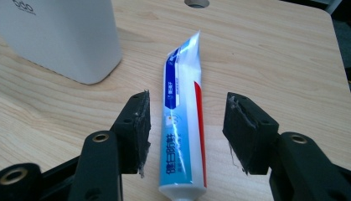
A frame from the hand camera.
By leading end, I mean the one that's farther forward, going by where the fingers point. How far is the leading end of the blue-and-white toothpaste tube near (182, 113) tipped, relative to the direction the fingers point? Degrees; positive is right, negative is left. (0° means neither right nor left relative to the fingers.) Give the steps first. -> Ends: upper (183, 32); lower (182, 200)
Axis, lower to upper (right, down, forward): (0.03, -0.80, 0.60)
Fingers: (-0.02, -0.31, 0.95)
Result: 3
